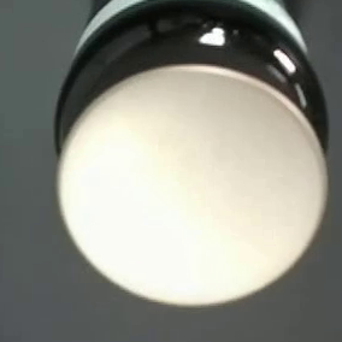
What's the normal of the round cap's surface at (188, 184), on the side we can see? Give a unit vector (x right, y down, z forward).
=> [-0.04, 0.39, -0.92]
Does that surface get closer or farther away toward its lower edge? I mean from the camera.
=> farther away
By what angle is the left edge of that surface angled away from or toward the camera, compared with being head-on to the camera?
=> 1° away
